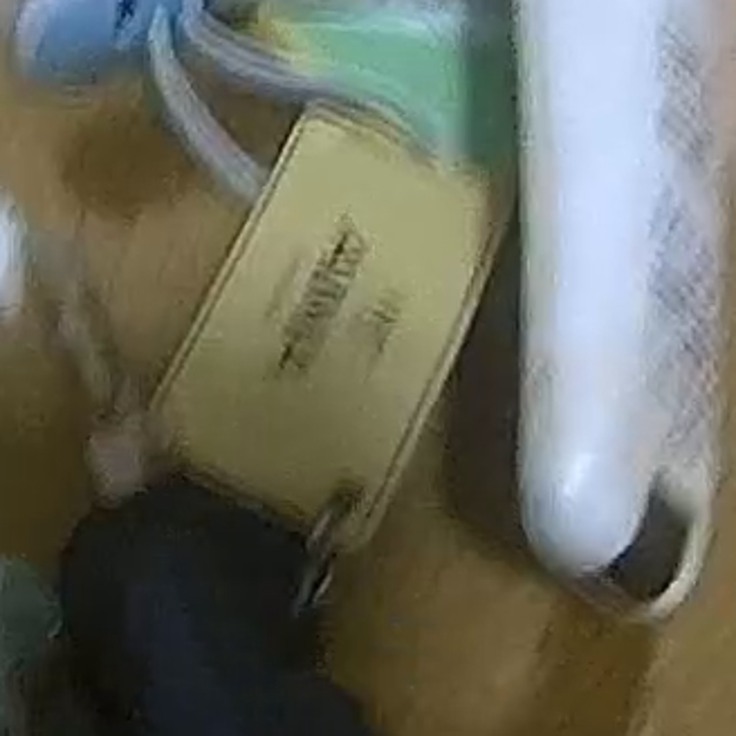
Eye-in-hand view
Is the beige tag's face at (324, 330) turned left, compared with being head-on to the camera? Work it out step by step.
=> Normal (right, down, forward): x=0.20, y=-0.37, z=-0.91
Result: no
